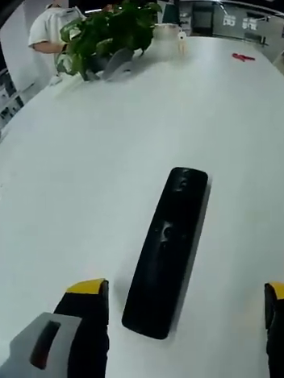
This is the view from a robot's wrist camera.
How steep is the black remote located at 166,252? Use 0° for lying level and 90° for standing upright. 2 degrees
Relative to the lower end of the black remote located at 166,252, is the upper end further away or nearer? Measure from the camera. further away
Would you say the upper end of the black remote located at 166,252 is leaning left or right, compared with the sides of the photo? right
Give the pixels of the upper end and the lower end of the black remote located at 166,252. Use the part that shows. 190,168 and 143,335
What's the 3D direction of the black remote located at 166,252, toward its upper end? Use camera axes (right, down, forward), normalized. (0.35, -0.84, 0.41)
